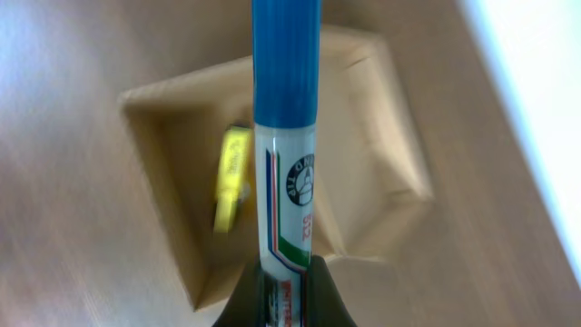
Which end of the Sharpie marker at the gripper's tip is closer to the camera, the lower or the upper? upper
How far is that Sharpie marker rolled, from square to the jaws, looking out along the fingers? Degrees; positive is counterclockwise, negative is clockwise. 0
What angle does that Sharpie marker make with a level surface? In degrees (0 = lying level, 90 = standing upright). 19 degrees
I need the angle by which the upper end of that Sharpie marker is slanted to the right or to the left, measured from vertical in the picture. 0 degrees
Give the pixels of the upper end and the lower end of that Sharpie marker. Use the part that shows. (285, 0) and (285, 325)
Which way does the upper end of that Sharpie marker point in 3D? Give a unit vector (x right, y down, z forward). (0.01, -0.96, -0.28)
